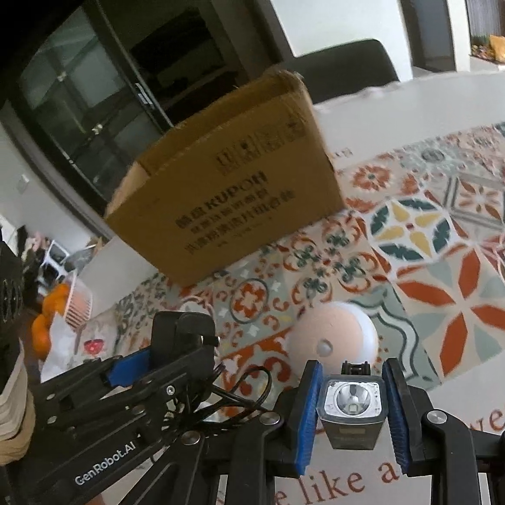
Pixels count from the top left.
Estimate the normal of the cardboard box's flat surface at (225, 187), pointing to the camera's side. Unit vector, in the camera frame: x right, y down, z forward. (0.10, 0.72, -0.69)
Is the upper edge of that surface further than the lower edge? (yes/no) no
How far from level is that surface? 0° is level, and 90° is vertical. 89°
